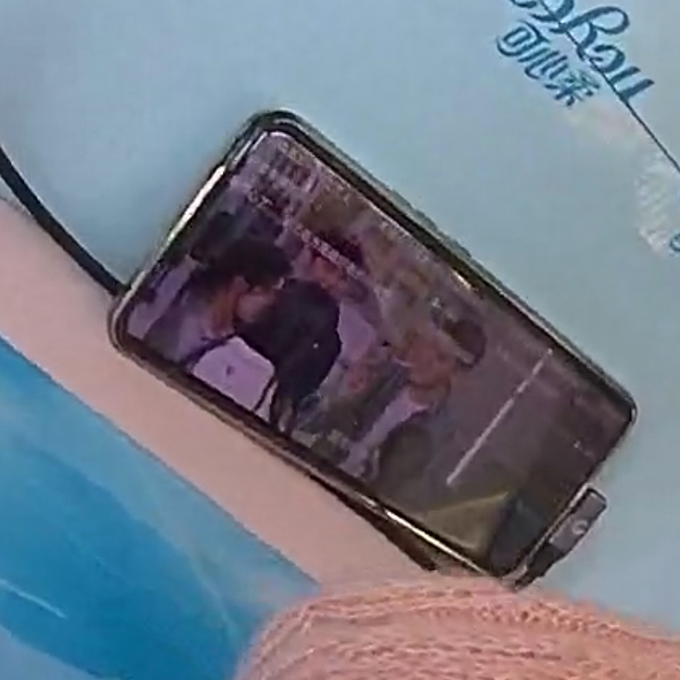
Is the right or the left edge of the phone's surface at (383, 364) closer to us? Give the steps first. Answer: Normal (right, down, forward): (0.34, 0.32, -0.88)
Result: Left.
